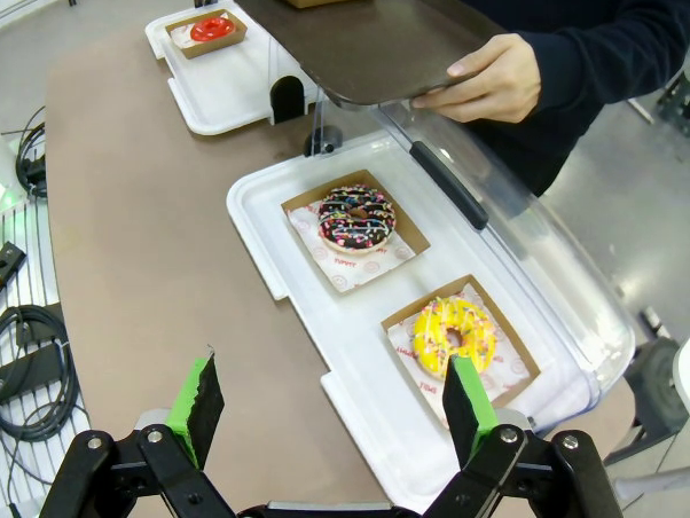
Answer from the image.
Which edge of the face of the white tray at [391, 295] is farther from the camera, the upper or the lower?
The upper edge.

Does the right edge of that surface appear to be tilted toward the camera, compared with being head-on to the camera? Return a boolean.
False

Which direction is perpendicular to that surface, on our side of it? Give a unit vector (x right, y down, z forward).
(0.11, -0.50, -0.86)

